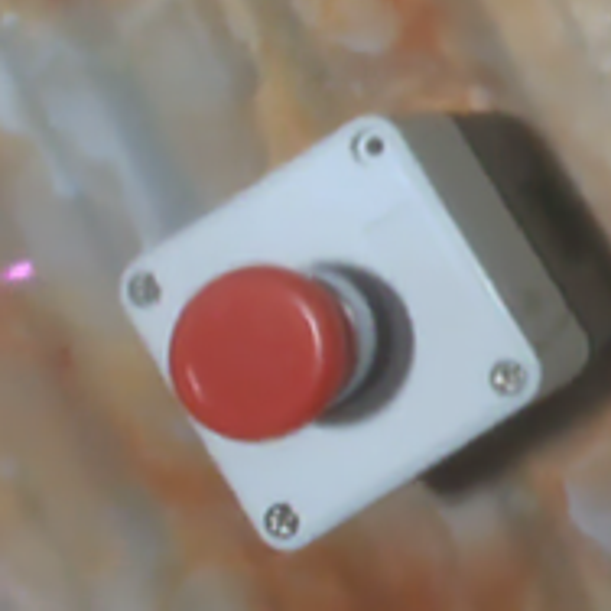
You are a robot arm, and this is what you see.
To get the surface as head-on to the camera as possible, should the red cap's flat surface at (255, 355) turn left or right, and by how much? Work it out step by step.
Normal (right, down, forward): x=-0.46, y=0.13, z=-0.88
Result: turn it right by 29°
